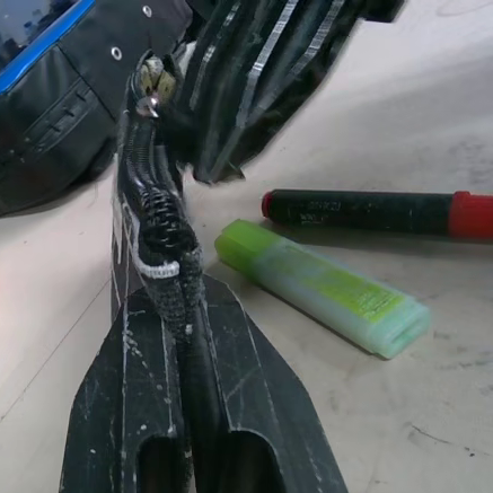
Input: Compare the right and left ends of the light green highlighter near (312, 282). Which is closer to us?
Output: the right end
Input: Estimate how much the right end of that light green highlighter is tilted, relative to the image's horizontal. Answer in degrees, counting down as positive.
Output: 30
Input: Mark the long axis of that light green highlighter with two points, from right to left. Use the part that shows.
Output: (417, 342) and (221, 230)
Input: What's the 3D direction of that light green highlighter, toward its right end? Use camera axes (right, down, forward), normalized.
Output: (0.56, 0.33, -0.76)
